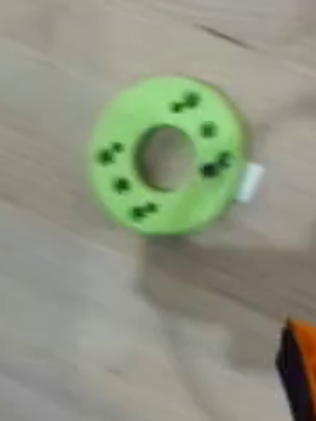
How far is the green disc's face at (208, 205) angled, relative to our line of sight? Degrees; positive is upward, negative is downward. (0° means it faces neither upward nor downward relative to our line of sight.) -3
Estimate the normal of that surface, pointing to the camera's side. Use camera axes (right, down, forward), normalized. x=-0.20, y=0.07, z=-0.98
